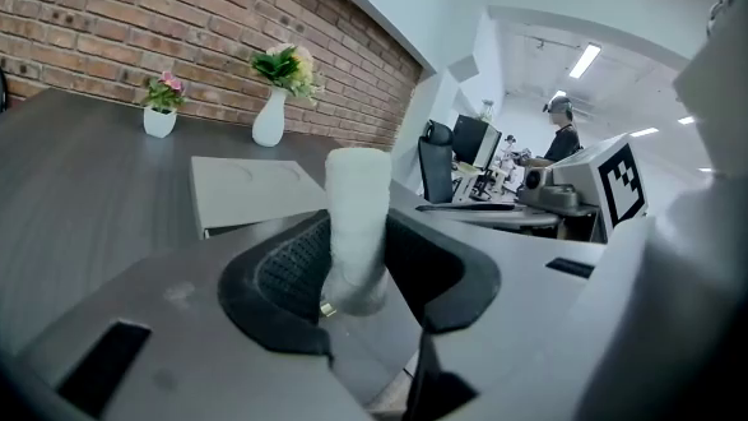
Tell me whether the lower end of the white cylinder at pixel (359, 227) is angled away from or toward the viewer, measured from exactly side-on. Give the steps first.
Ends: lower (358, 314); upper (359, 148)
Axis, upper to lower (right, down, forward): (-0.01, 0.94, 0.34)
Result: away

